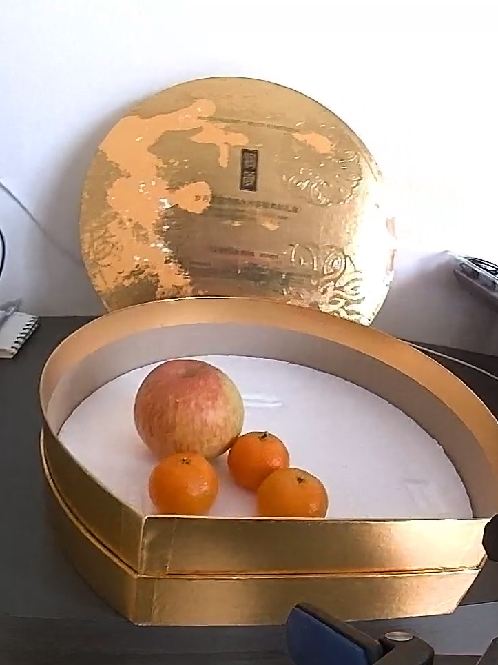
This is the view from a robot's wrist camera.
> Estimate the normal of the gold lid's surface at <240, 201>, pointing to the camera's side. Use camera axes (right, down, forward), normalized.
x=0.17, y=0.13, z=-0.98
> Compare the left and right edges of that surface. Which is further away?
right
